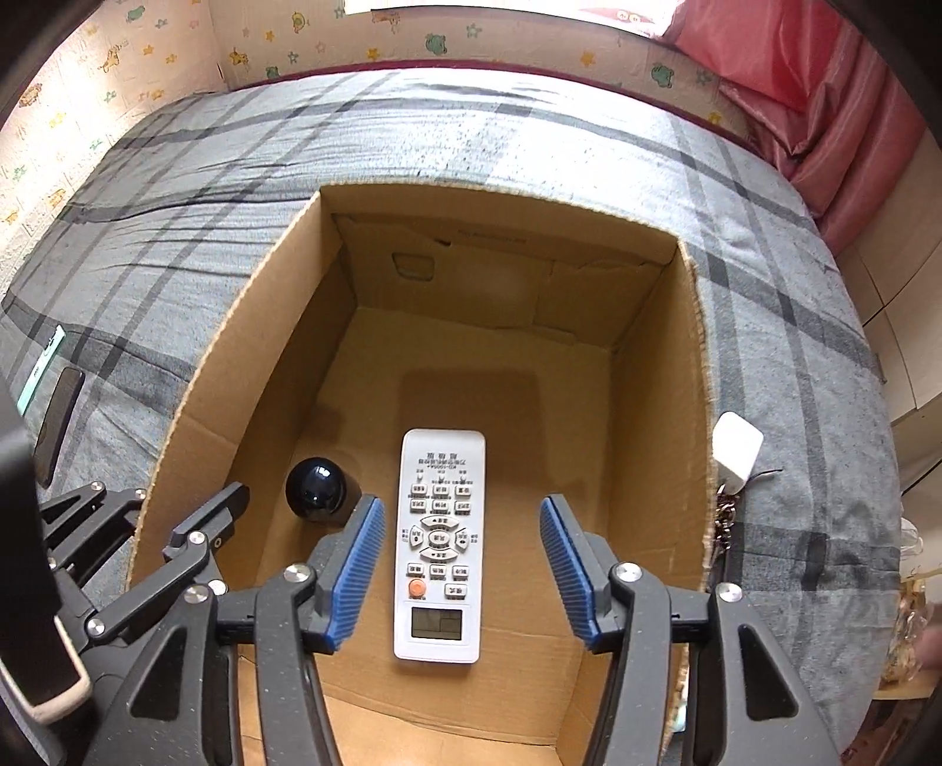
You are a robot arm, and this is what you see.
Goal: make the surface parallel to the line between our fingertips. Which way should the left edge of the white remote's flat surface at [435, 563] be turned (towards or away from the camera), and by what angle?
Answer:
turn it 1° towards the camera
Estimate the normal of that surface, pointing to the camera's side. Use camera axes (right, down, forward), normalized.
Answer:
x=0.00, y=-0.38, z=-0.93
